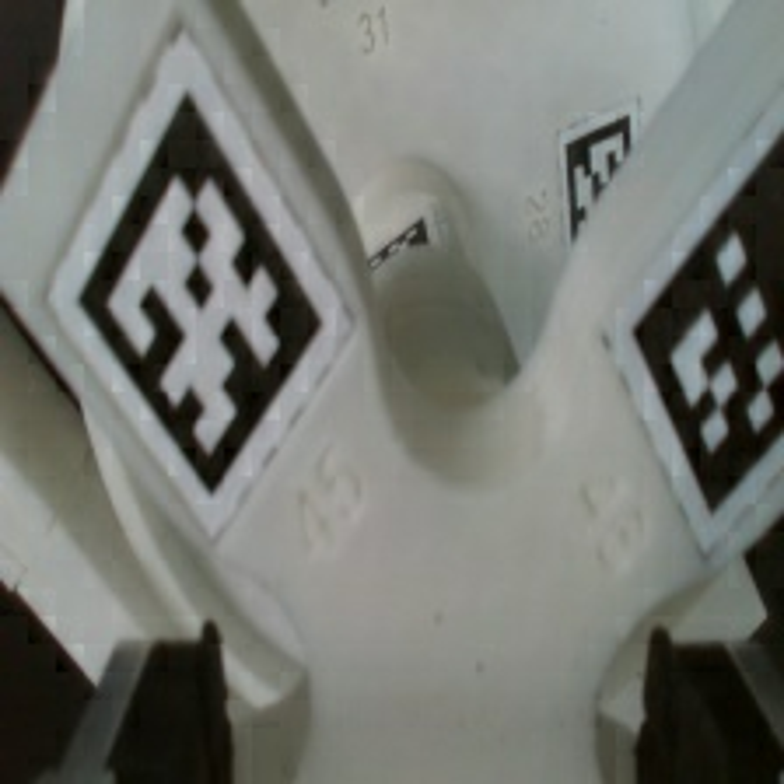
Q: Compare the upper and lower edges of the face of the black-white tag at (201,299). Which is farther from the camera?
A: Lower.
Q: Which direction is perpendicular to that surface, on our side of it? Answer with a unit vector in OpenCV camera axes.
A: [0.02, 0.43, -0.90]
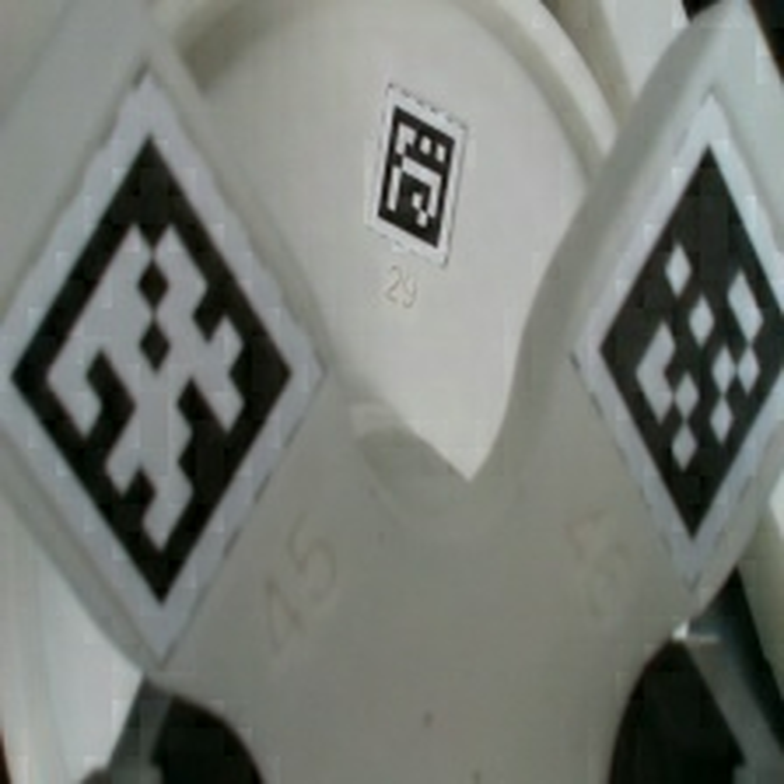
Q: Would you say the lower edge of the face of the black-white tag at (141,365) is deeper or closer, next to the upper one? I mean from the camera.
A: Deeper.
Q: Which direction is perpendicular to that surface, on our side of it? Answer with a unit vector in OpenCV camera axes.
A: [0.24, 0.17, -0.96]
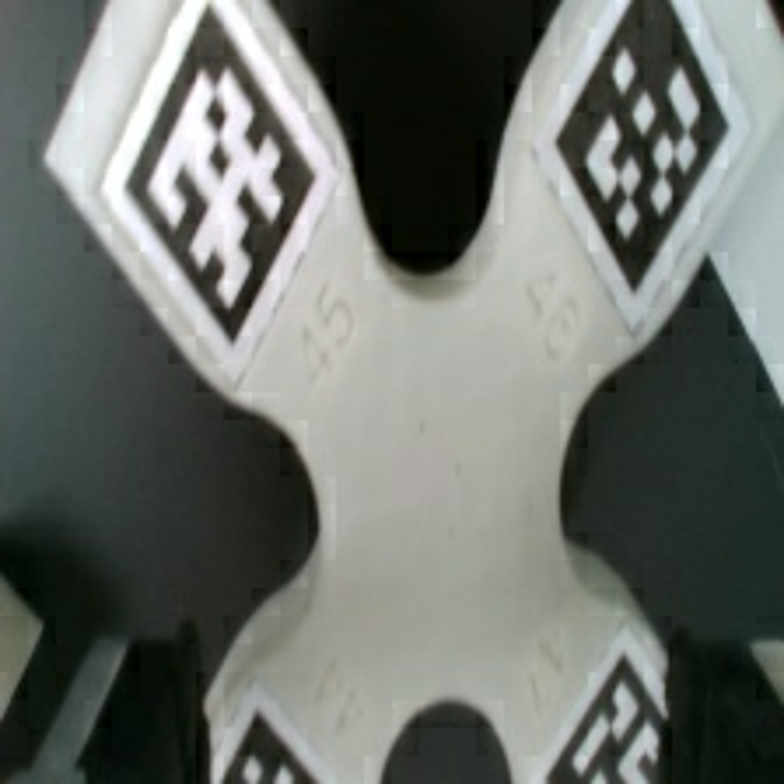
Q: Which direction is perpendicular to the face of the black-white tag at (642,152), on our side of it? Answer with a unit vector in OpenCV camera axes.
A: [0.07, 0.29, -0.95]
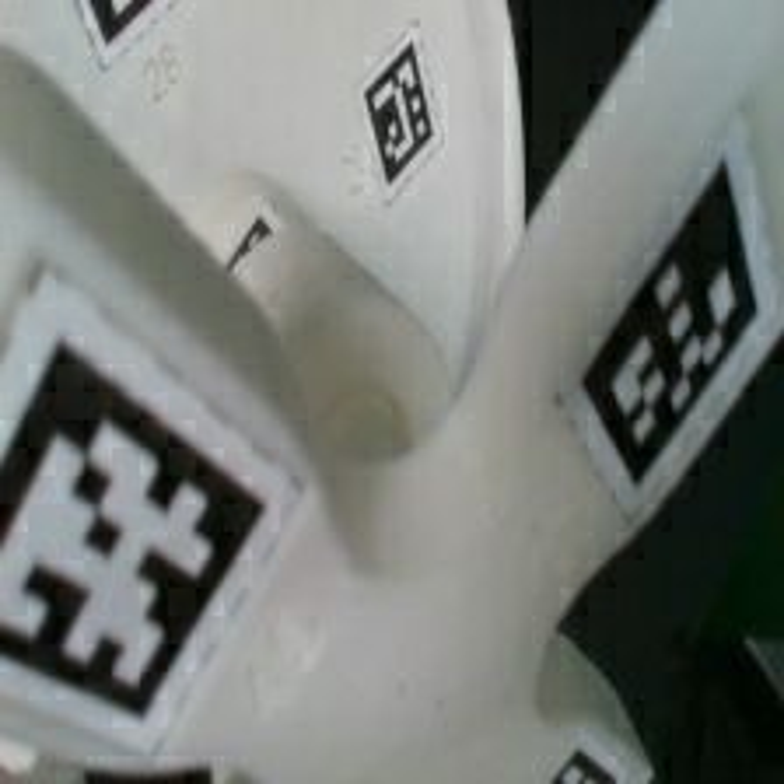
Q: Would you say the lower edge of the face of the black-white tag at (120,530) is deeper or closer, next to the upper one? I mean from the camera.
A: Deeper.
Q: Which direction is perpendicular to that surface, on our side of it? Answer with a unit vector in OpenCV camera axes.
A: [0.34, 0.60, -0.72]
